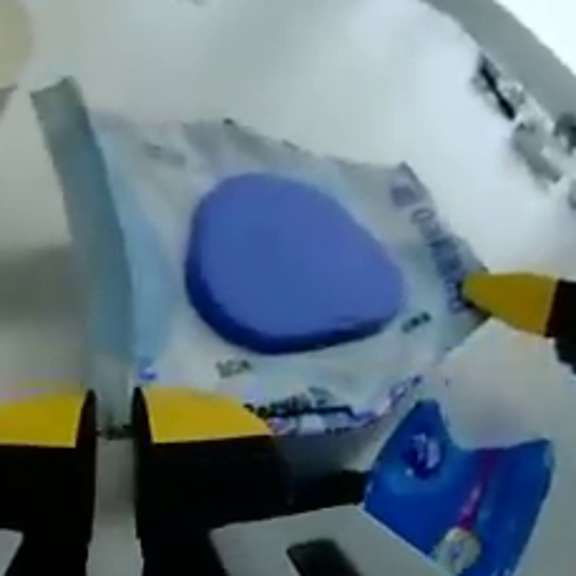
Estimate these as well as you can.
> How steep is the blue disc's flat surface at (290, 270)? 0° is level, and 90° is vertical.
4°.
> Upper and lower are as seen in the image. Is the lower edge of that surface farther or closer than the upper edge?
Closer.
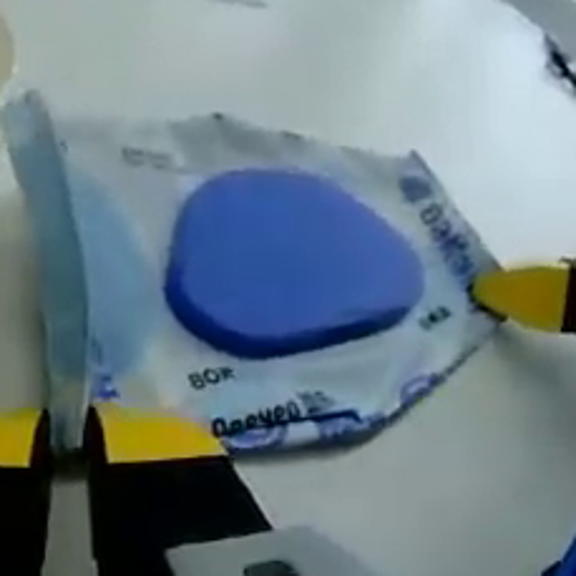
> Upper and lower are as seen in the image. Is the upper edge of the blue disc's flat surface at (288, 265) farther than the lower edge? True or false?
True.
